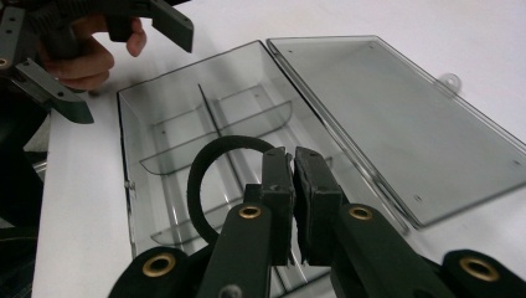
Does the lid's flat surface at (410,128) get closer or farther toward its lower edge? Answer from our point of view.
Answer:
Closer.
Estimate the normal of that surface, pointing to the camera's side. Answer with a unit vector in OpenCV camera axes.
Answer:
x=-0.14, y=-0.60, z=-0.79
